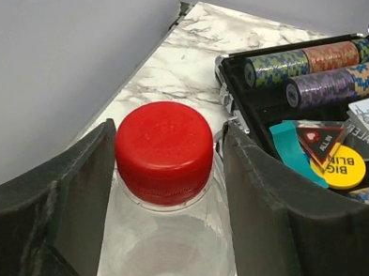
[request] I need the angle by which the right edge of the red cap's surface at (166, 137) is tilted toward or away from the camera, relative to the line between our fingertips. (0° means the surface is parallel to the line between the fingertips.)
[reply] 0 deg
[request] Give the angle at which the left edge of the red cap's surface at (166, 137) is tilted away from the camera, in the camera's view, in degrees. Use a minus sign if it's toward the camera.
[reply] 3
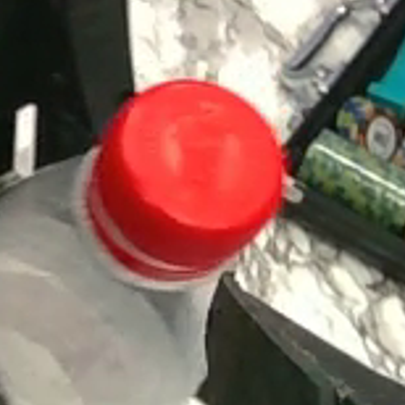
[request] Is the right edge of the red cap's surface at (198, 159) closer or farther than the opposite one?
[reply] Farther
